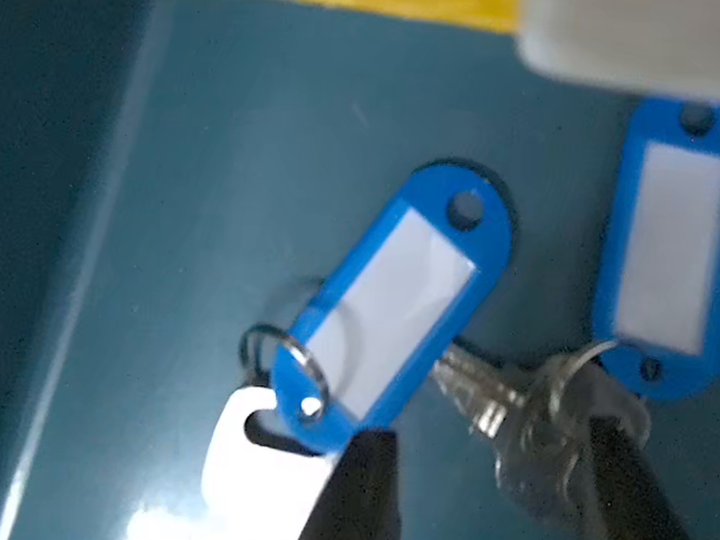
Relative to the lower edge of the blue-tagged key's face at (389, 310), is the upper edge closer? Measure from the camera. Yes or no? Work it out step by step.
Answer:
Normal (right, down, forward): x=-0.19, y=0.13, z=-0.97
Result: yes
